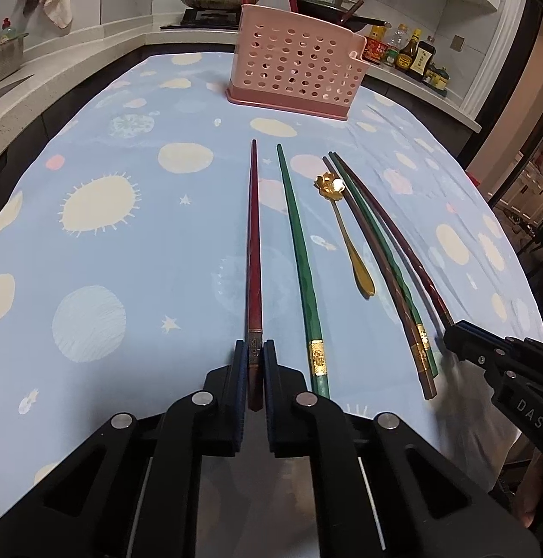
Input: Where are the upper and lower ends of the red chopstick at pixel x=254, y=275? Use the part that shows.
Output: x=253, y=139 and x=254, y=410
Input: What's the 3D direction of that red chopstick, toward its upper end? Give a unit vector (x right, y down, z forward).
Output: (-0.04, -0.84, 0.54)
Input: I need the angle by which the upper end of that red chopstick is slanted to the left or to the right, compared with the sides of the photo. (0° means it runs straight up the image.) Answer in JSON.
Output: {"direction": "none", "degrees": 0}
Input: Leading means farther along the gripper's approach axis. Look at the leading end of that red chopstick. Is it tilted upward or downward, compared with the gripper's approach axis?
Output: up
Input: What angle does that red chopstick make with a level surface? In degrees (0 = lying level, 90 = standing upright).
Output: 2 degrees
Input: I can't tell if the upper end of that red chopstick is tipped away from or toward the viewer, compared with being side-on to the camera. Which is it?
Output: away
